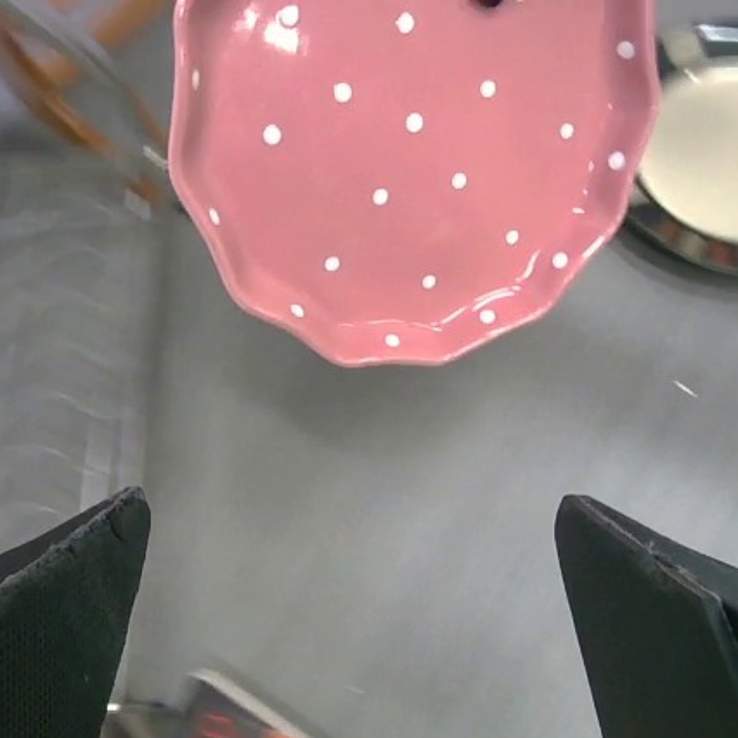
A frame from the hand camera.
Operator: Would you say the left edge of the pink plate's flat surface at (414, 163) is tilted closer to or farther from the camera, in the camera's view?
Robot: Closer
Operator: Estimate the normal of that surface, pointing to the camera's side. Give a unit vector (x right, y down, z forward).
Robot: x=0.28, y=0.36, z=-0.89
